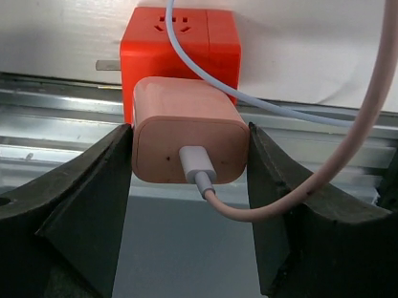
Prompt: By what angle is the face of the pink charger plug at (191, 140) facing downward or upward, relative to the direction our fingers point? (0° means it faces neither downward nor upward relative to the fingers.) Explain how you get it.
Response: Normal (right, down, forward): x=0.15, y=0.43, z=-0.89
Fingers: x=0.01, y=-0.86, z=0.51
Result: 33° upward

